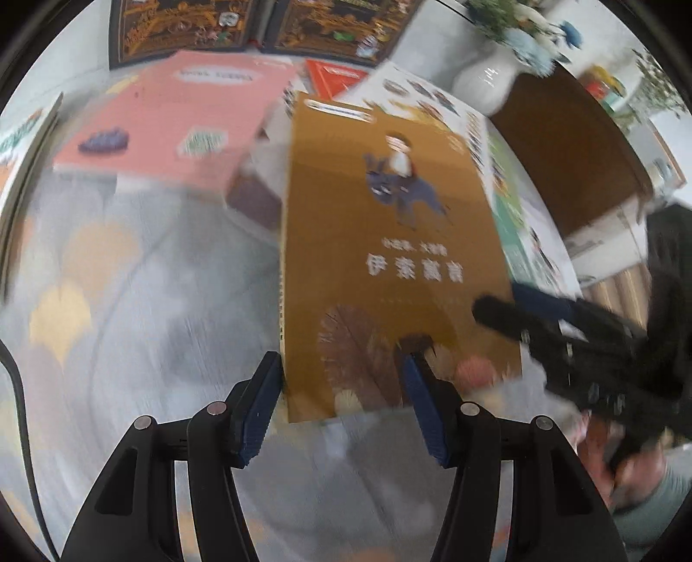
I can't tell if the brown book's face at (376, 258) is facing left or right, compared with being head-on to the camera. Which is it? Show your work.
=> Normal (right, down, forward): x=0.31, y=-0.31, z=-0.90
Result: Right
